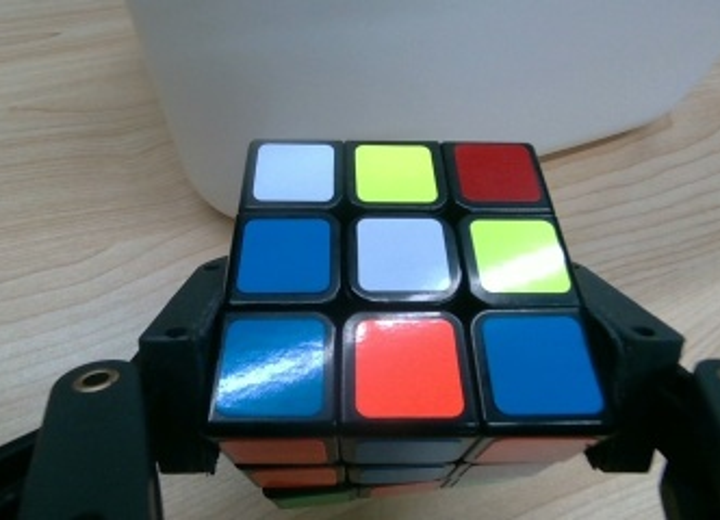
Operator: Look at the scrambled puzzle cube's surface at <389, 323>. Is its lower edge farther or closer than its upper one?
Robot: Closer
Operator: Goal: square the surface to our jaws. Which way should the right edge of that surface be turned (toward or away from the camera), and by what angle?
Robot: Turn it away from the camera by 1 deg
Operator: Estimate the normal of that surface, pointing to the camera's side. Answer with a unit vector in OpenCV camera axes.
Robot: (0.03, -0.54, -0.84)
